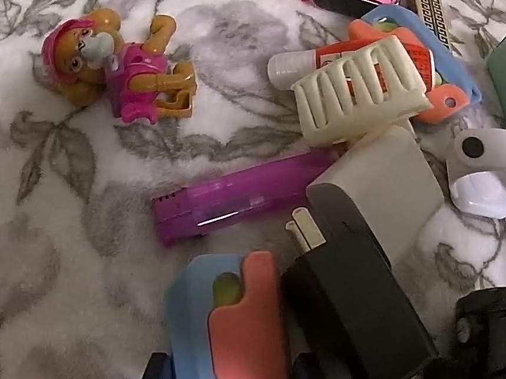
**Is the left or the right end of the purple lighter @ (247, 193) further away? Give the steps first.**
Ends: left (155, 228); right (339, 161)
Axis, right to left (right, down, forward): [-0.91, 0.33, -0.25]
Result: the right end

